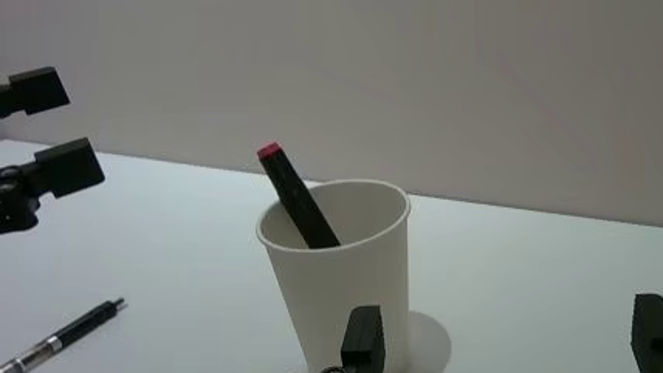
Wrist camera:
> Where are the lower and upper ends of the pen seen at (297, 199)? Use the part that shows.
(328, 251) and (265, 146)
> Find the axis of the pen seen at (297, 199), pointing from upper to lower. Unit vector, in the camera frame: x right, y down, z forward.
x=0.50, y=0.87, z=0.04
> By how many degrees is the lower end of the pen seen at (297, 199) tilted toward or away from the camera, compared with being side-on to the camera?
2° away
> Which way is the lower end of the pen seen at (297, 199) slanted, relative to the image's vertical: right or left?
Right
